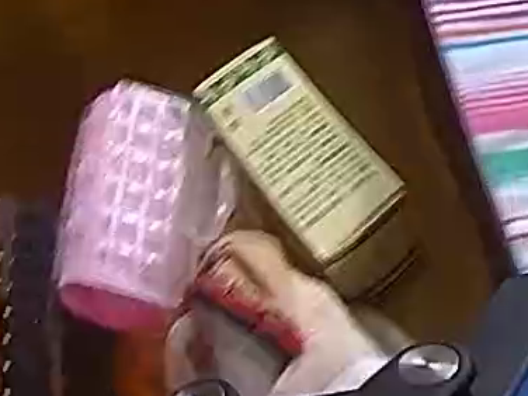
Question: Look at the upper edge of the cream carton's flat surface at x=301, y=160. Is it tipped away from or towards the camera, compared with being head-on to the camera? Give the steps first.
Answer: Normal (right, down, forward): x=-0.28, y=-0.52, z=-0.81
Result: Away.

